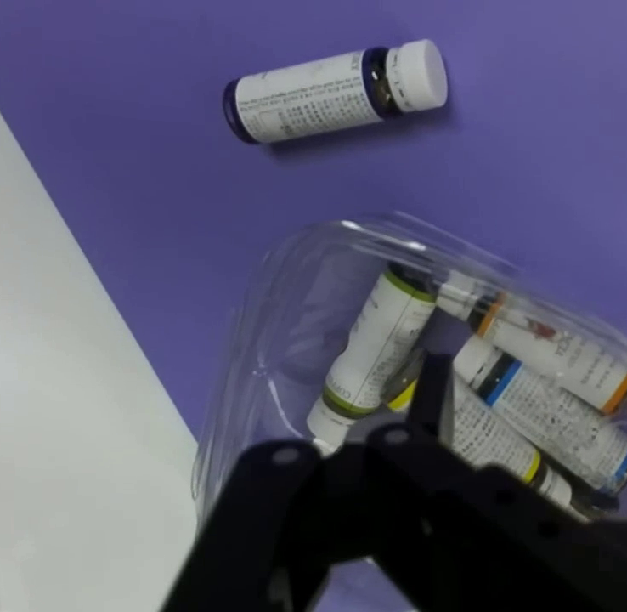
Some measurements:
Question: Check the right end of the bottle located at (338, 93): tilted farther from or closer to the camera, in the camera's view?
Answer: closer

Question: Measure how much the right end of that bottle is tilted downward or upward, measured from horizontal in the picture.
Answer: 13 degrees up

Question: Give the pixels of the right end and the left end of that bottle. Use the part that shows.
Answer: (445, 69) and (225, 118)

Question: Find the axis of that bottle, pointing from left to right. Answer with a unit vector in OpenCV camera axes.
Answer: (0.85, -0.12, -0.51)

